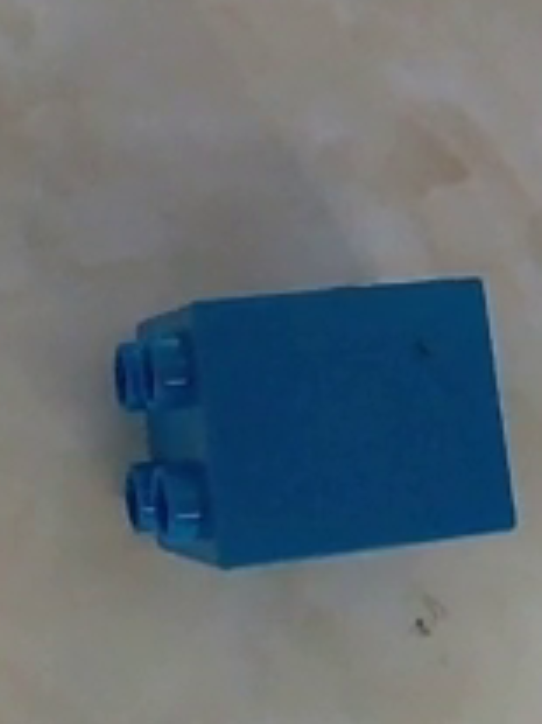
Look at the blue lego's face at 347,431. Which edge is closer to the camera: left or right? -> left
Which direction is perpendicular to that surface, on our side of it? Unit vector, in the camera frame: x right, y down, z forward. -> x=0.31, y=-0.05, z=-0.95
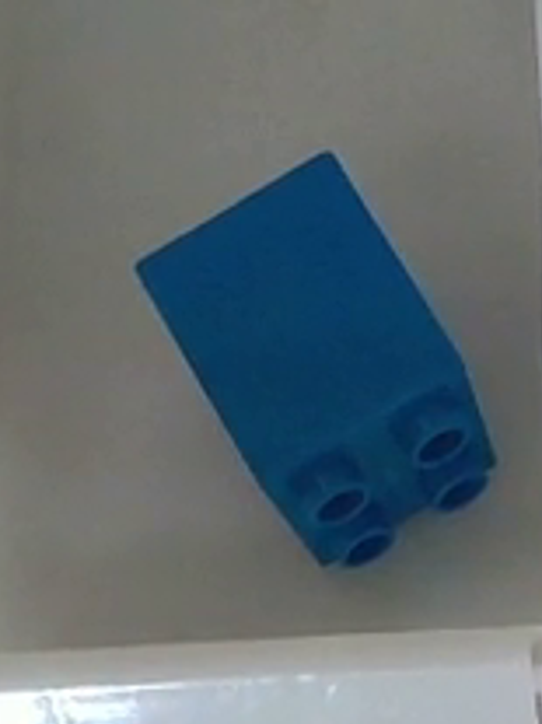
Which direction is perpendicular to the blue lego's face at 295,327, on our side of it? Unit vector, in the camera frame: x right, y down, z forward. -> x=-0.30, y=-0.42, z=-0.86
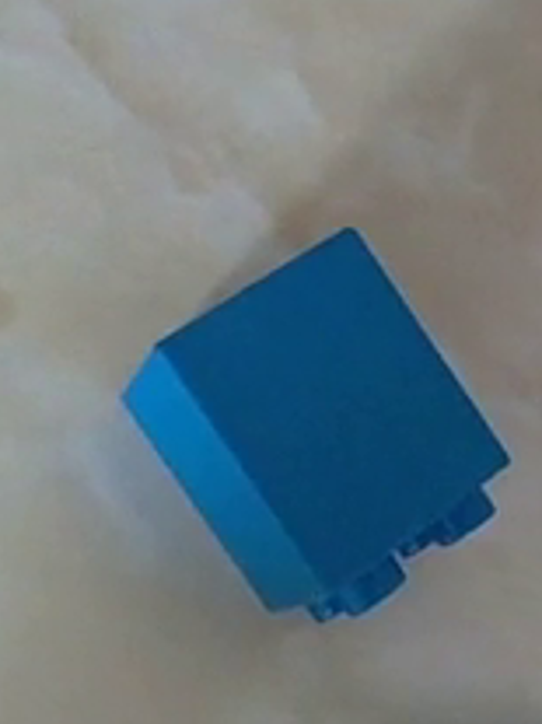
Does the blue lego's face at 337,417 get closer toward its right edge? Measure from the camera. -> no
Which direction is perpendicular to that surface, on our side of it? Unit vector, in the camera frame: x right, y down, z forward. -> x=0.24, y=-0.22, z=-0.95
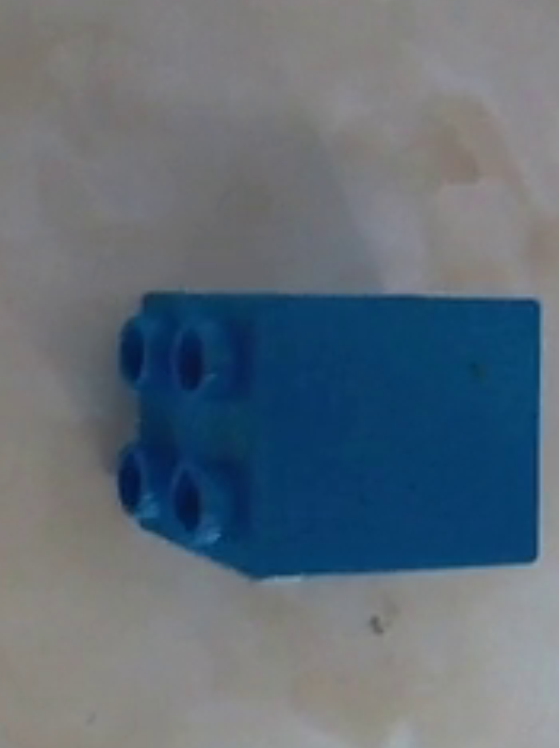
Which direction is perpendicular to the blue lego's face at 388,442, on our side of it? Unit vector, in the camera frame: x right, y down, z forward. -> x=0.50, y=0.07, z=-0.86
